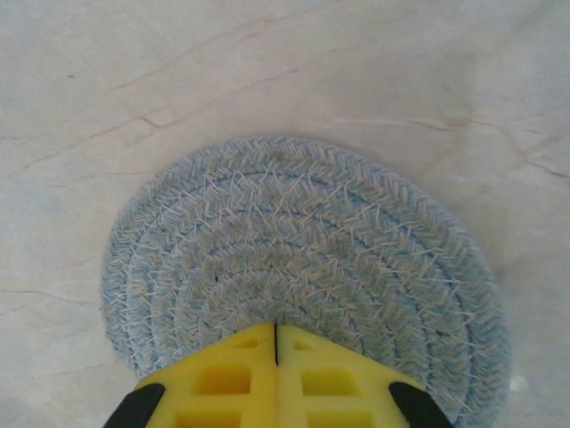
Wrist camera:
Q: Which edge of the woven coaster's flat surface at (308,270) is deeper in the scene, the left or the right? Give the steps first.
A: Normal (right, down, forward): (-0.25, 0.24, -0.94)
Result: left
